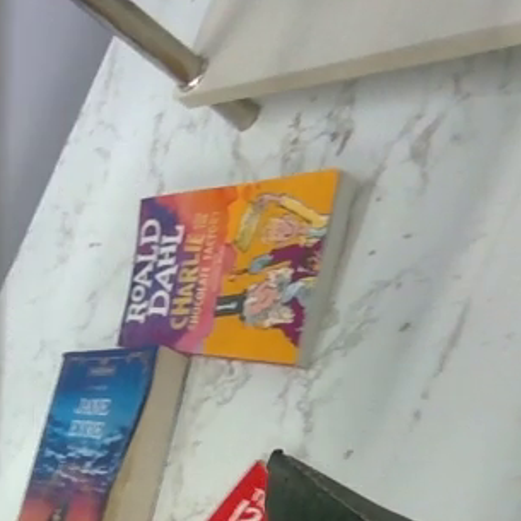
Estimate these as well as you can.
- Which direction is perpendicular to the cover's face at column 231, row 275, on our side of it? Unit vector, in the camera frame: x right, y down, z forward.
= [-0.65, -0.30, -0.70]
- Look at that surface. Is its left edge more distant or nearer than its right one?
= more distant
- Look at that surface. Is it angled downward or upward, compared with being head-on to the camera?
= up
